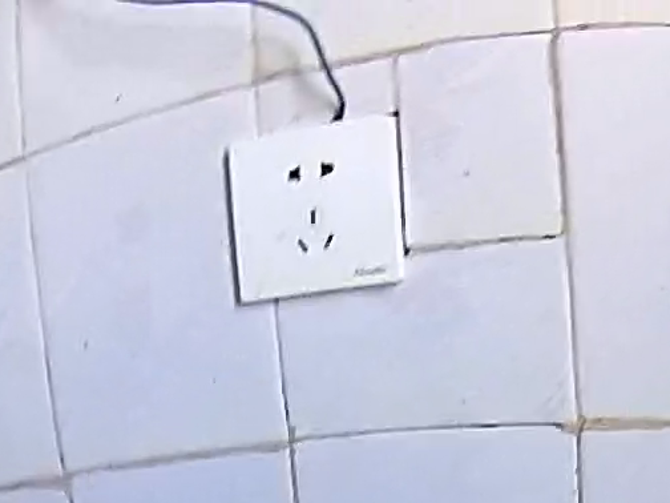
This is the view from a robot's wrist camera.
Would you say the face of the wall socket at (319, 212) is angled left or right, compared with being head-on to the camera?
left

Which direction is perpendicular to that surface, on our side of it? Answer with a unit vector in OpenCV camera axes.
[-0.39, -0.04, -0.92]

